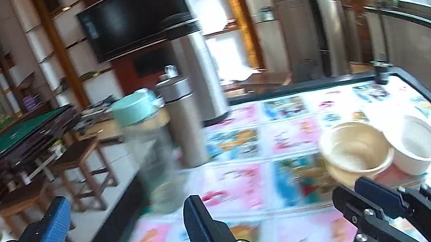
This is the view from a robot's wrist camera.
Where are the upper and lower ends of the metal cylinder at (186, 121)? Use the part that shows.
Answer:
(172, 78) and (198, 165)
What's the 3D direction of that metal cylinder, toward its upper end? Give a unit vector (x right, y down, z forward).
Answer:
(-0.21, -0.89, -0.41)
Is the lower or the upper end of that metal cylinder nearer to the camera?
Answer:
The upper end.
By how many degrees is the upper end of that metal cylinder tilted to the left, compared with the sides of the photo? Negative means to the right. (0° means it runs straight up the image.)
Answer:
17
